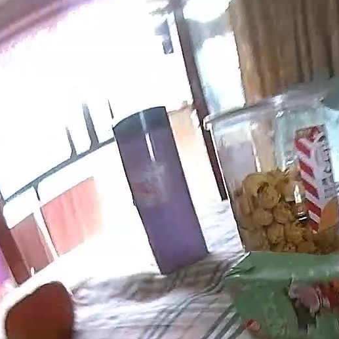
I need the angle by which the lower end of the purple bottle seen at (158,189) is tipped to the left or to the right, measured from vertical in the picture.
to the right by 18 deg
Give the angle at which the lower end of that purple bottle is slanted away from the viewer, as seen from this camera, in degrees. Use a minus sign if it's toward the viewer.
0
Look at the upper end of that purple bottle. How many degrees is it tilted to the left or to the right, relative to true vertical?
to the right by 1 deg
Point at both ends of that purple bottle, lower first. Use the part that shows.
(186,265) and (135,112)
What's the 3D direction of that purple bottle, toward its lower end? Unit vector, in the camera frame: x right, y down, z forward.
[0.35, 0.94, -0.03]
